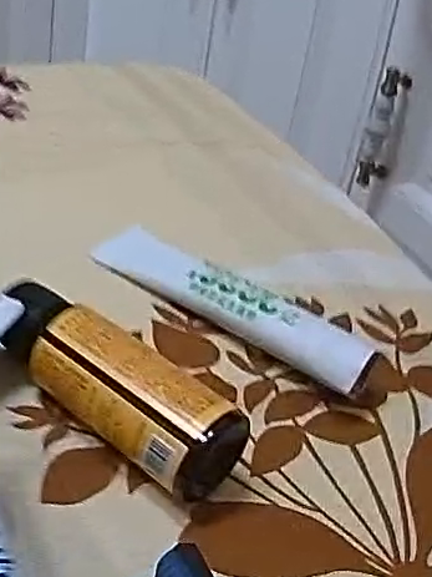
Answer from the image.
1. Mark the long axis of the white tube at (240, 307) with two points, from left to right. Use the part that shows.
(100, 235) and (376, 384)
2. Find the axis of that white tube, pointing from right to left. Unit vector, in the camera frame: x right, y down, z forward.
x=-0.77, y=-0.39, z=0.51
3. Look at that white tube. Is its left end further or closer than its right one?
Further.
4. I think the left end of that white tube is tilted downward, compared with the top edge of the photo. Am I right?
No.
